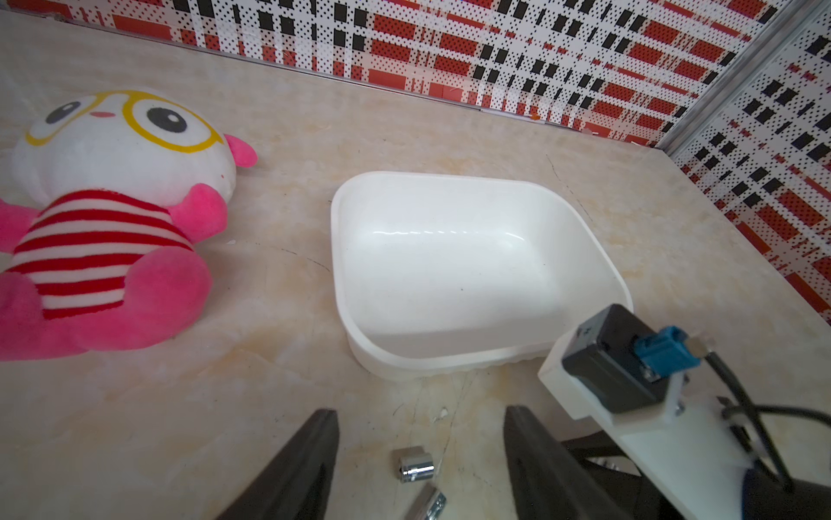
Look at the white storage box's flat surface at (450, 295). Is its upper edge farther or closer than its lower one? farther
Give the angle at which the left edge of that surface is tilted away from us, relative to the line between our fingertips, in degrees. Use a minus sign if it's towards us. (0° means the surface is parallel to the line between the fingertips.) -16
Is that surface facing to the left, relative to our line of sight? no
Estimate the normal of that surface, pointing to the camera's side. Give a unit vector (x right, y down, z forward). [0.26, -0.57, -0.78]
